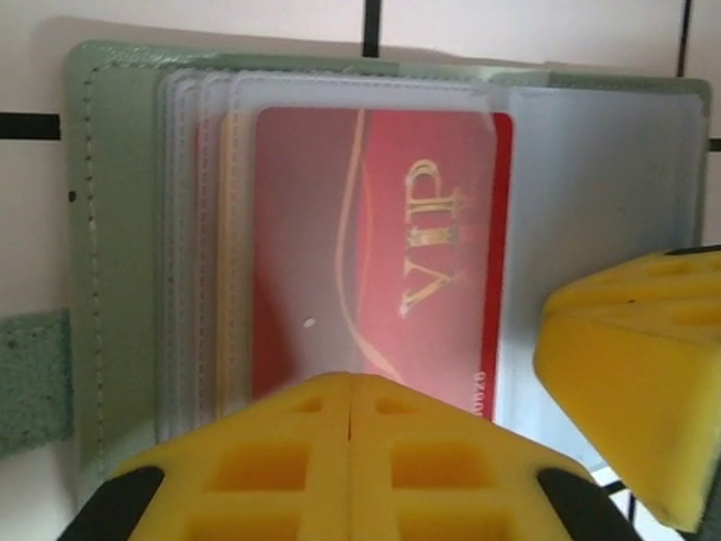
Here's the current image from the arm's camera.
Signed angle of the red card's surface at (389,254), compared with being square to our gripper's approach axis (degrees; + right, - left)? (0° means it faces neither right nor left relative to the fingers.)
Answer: 30
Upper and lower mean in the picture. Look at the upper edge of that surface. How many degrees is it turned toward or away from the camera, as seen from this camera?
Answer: toward by 14 degrees
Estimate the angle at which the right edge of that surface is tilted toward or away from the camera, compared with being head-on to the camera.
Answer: away by 33 degrees
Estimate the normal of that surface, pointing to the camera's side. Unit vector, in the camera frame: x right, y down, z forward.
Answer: x=0.50, y=0.22, z=-0.84
